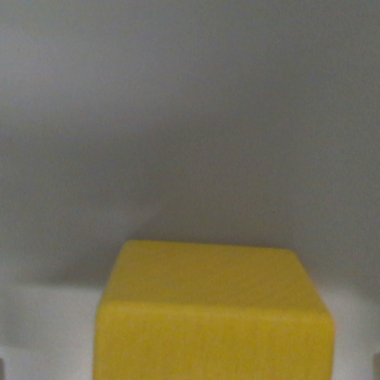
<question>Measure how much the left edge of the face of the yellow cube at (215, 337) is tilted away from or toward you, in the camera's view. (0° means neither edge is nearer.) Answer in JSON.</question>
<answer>{"direction": "toward", "degrees": 3}</answer>
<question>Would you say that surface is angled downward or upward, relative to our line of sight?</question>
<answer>down</answer>
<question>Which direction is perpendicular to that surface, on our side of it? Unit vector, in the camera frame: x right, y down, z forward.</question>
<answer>(0.01, 0.13, -0.99)</answer>
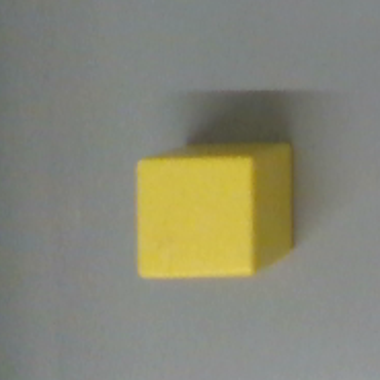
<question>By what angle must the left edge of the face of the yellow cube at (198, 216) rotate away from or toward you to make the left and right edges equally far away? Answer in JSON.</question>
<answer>{"turn": "toward", "degrees": 20}</answer>
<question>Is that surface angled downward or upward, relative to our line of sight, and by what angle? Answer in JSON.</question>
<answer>{"direction": "down", "degrees": 6}</answer>
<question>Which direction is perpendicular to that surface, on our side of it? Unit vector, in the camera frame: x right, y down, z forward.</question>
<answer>(-0.35, 0.08, -0.93)</answer>
